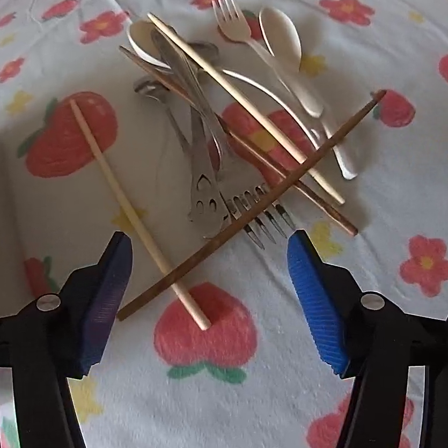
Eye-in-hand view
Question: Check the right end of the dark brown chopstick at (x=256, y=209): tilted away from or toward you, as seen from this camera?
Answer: away

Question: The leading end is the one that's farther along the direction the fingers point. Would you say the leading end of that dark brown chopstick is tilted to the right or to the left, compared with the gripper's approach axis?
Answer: right

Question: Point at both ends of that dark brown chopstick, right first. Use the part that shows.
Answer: (x=385, y=90) and (x=117, y=318)

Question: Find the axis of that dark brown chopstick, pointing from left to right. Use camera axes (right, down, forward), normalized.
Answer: x=0.77, y=-0.63, z=0.10

